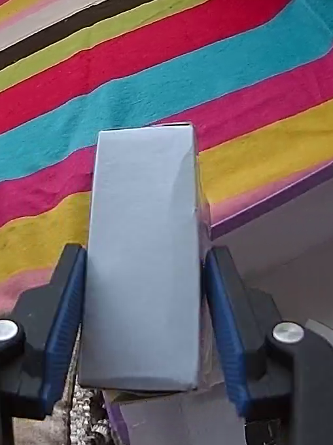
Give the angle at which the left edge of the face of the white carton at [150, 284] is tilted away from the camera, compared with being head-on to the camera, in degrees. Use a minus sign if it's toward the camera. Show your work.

Normal (right, down, forward): [-0.05, -0.35, -0.94]
Result: 5

